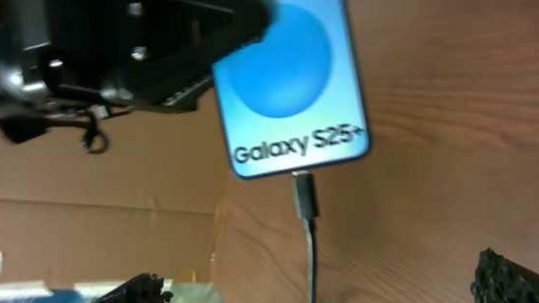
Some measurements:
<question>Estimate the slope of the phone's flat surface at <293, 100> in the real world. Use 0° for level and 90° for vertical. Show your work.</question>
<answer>Normal (right, down, forward): (-0.37, 0.05, -0.93)
Up: (-0.90, -0.17, -0.41)
Result: 45 deg</answer>
